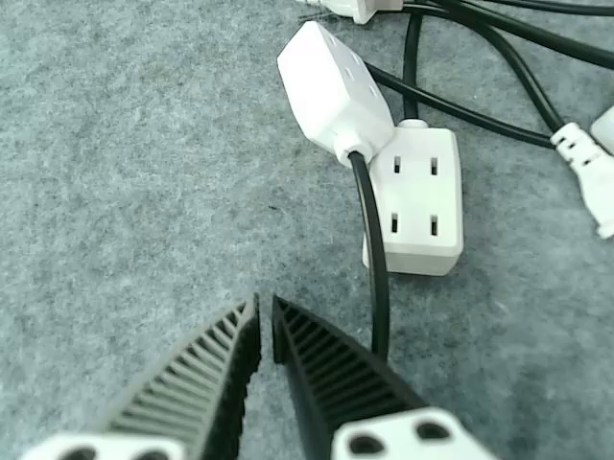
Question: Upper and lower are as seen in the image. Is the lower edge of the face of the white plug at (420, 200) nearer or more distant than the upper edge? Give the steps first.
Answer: Normal (right, down, forward): [-0.14, -0.33, -0.93]
Result: Nearer

